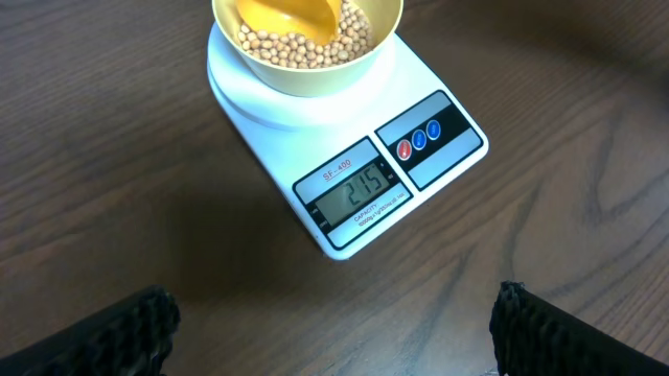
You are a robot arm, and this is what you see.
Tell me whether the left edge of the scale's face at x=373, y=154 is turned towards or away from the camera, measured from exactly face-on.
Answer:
towards
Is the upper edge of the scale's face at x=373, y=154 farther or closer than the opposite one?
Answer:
farther
